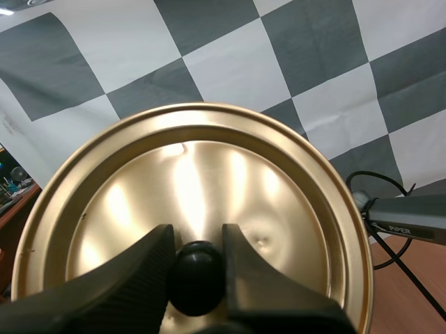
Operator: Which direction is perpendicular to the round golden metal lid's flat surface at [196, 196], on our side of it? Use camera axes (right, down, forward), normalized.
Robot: [0.01, -0.16, -0.99]
